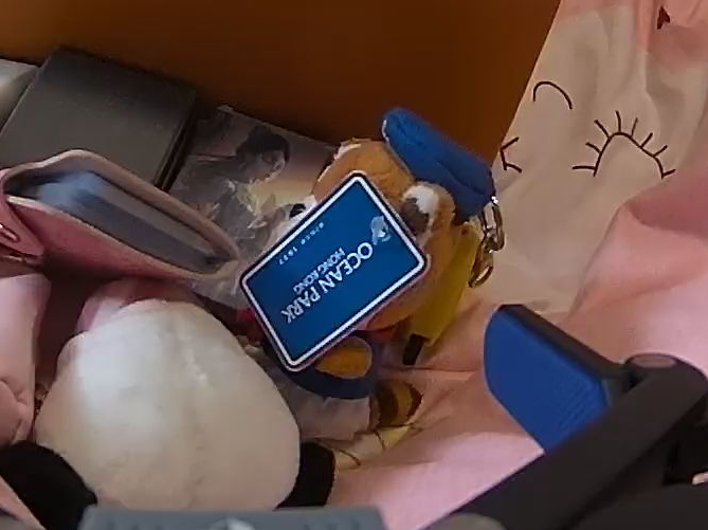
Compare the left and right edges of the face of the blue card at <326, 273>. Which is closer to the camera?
Right.
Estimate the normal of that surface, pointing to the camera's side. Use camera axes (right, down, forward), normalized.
x=-0.45, y=0.03, z=-0.89
